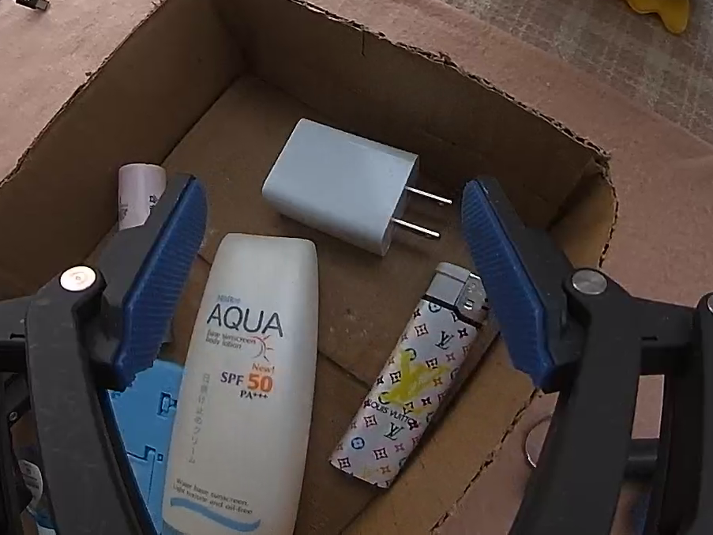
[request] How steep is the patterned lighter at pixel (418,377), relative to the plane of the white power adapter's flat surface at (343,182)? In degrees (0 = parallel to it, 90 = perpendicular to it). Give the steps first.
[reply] Ends: upper (471,270); lower (358,478)
Axis, lower to upper (right, down, forward): [0.46, -0.88, 0.11]
Other normal: [-0.15, -0.17, -0.97]
Result: 2°
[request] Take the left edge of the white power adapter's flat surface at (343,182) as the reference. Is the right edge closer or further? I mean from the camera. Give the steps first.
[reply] Normal (right, down, forward): [-0.15, -0.17, -0.97]
Result: Closer
